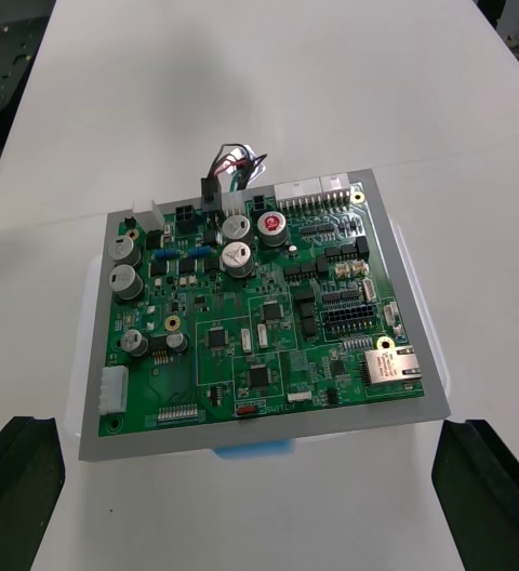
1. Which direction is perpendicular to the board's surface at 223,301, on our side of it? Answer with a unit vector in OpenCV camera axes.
[-0.15, -0.42, -0.89]
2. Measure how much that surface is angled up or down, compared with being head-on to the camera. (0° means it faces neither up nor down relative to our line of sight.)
up by 24 degrees
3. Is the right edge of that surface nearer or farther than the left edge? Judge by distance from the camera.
nearer
